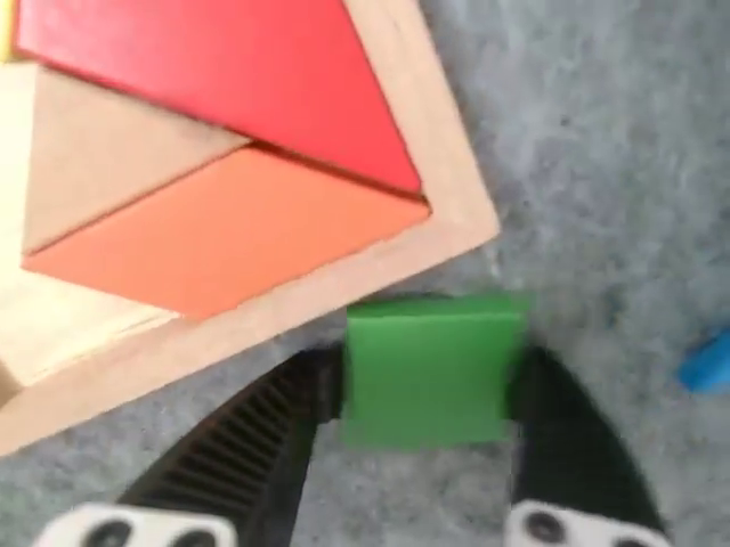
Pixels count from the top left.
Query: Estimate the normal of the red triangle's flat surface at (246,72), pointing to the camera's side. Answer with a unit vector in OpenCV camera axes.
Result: [0.02, 0.39, -0.92]
